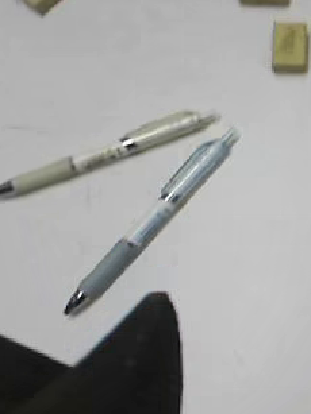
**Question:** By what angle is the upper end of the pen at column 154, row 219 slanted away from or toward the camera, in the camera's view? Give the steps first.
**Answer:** Ends: upper column 233, row 128; lower column 69, row 316
Axis, lower to upper (right, down, forward): x=0.65, y=-0.76, z=0.05
Result: 2 deg away from the camera

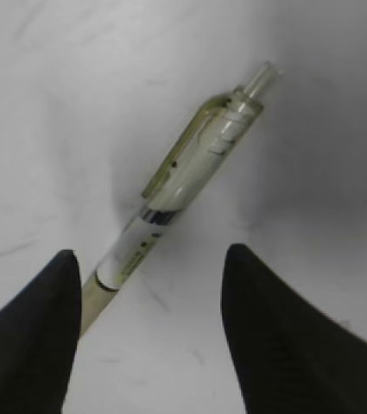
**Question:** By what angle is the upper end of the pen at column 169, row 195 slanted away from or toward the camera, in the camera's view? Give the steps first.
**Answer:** Ends: upper column 267, row 61; lower column 72, row 327
Axis, lower to upper (right, down, forward): x=0.57, y=-0.75, z=-0.33
Result: 22 deg toward the camera

